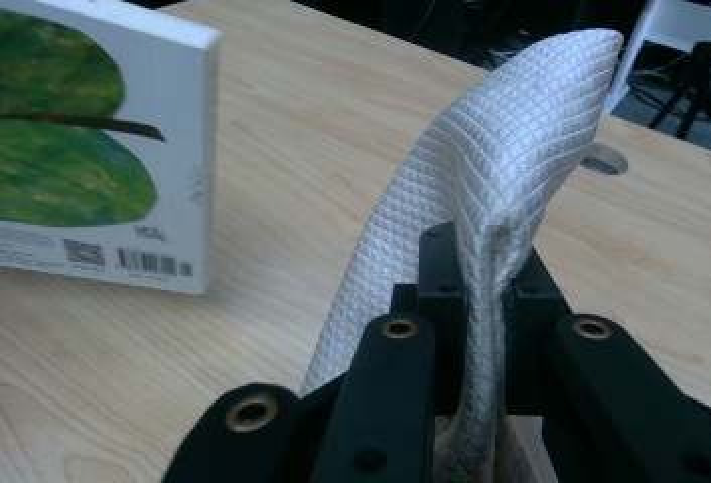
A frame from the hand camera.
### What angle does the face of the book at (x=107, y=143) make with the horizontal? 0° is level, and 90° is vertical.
88 degrees

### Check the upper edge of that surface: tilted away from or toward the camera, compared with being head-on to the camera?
toward

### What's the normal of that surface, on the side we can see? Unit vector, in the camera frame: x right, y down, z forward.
x=-0.07, y=0.69, z=-0.72

